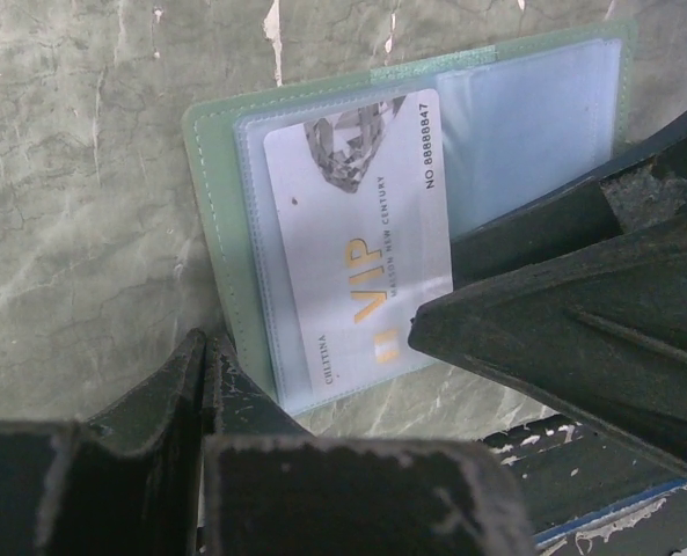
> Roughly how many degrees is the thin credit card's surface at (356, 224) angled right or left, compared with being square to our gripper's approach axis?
Right by 17 degrees
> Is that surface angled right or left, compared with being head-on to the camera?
Right
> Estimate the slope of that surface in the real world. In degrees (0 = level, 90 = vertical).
5 degrees
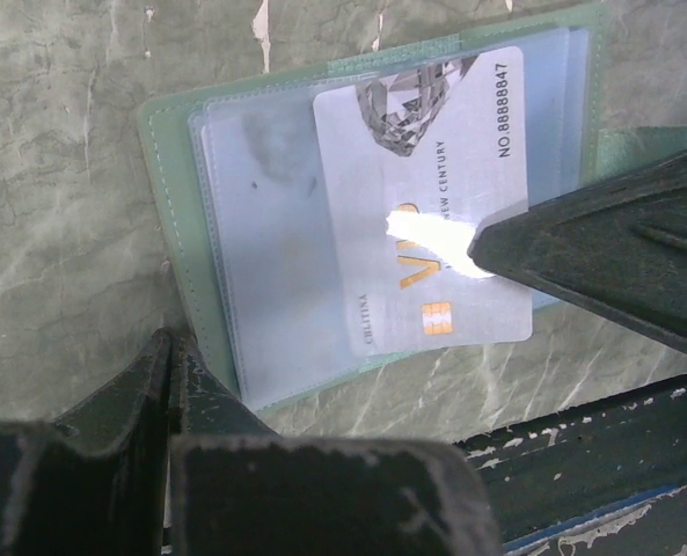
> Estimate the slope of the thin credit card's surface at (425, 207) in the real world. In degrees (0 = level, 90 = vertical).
27 degrees
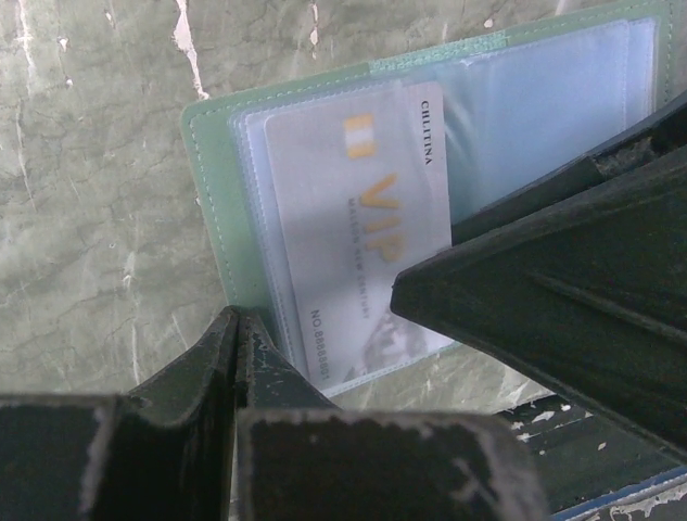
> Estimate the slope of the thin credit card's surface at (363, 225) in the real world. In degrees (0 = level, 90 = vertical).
9 degrees
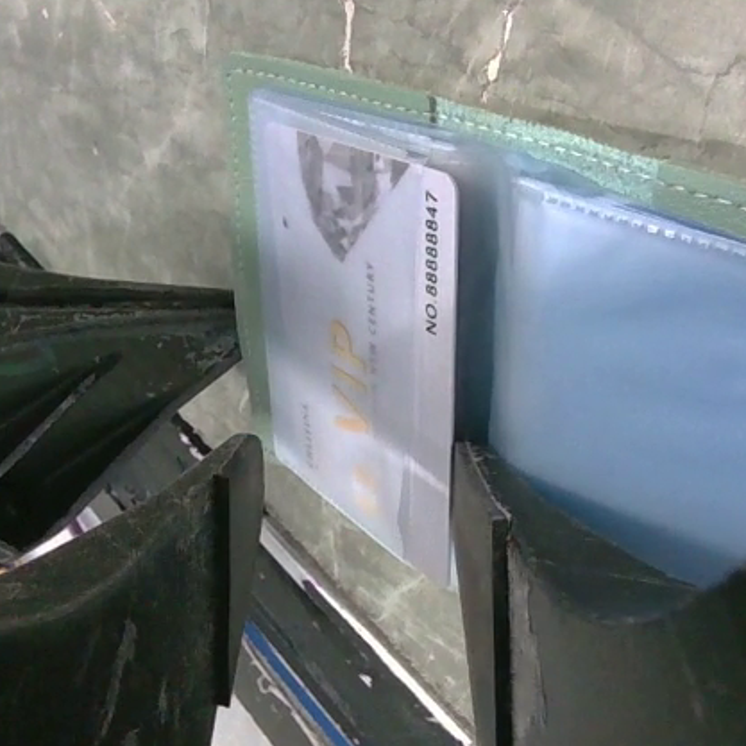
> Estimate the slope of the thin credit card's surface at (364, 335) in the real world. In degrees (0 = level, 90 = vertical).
2 degrees
